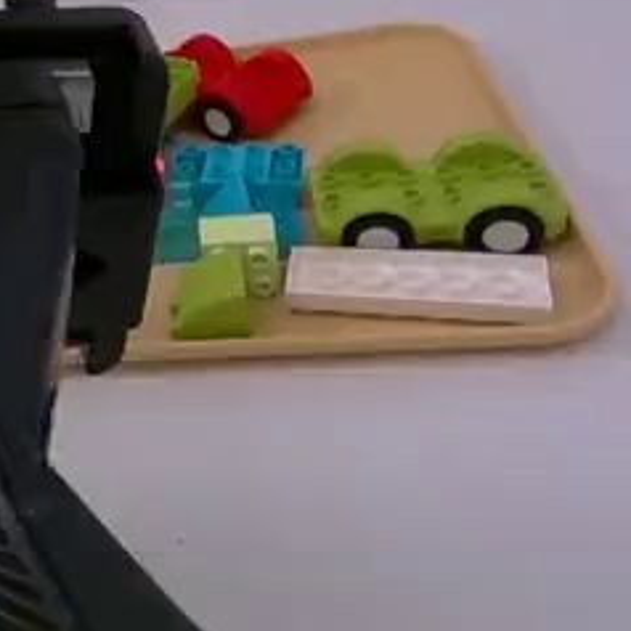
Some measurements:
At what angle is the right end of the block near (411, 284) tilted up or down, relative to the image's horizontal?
2° down
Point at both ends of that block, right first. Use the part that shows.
(551, 290) and (287, 279)
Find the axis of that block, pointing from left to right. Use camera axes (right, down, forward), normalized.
(1.00, 0.02, -0.07)
